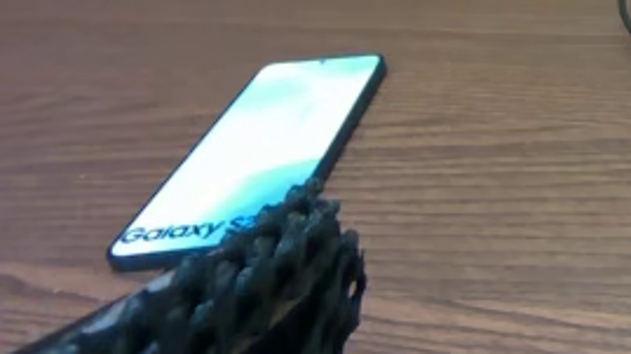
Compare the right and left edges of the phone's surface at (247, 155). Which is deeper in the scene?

left

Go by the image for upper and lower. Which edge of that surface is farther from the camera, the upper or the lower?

upper

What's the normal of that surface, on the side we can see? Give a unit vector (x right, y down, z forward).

(-0.30, -0.77, -0.56)

